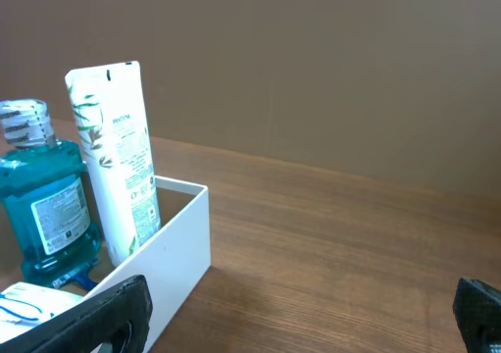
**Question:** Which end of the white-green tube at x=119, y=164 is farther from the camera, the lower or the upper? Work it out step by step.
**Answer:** Ends: upper x=99, y=61; lower x=138, y=260
Axis, lower to upper (right, down, forward): (-0.03, -0.92, -0.39)
Result: lower

